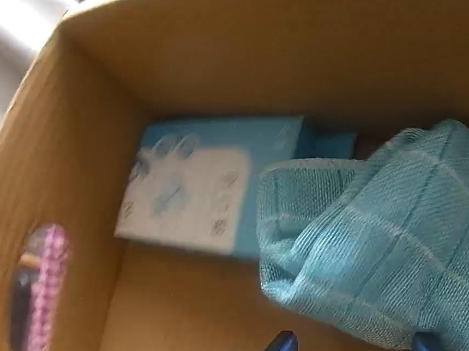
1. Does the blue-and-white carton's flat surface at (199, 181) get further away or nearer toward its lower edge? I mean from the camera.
Nearer.
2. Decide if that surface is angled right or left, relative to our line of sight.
Left.
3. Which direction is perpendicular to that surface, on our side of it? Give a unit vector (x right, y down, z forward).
x=-0.52, y=-0.35, z=-0.78
